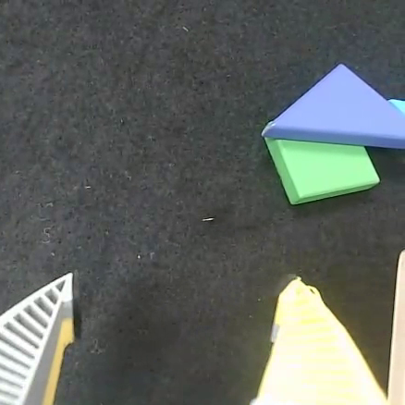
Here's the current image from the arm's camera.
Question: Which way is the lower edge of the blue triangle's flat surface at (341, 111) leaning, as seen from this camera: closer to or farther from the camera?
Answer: Closer.

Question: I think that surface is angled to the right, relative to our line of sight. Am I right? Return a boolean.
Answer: True

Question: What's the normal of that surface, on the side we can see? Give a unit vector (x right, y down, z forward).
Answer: (0.25, -0.32, -0.91)

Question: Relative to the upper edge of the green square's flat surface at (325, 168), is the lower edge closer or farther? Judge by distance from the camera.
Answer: Closer.

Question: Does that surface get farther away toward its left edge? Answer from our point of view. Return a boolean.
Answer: False

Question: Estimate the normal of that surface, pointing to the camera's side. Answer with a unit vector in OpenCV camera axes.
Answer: (0.25, -0.31, -0.92)

